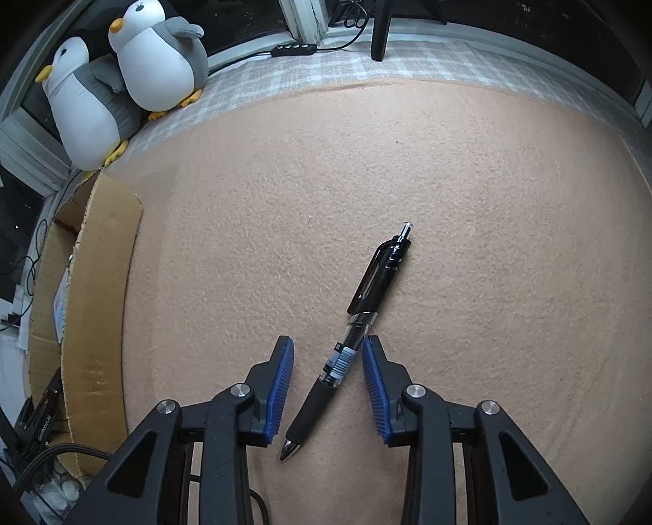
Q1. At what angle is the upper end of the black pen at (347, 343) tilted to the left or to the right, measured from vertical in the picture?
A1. 26 deg right

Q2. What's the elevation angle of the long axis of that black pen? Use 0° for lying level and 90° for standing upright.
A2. 0 deg

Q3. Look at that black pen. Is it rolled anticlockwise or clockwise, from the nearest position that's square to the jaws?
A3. Clockwise

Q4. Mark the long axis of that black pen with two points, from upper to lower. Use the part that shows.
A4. (403, 220) and (283, 461)

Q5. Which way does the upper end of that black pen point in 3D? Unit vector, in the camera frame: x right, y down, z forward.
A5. [0.45, -0.87, 0.23]

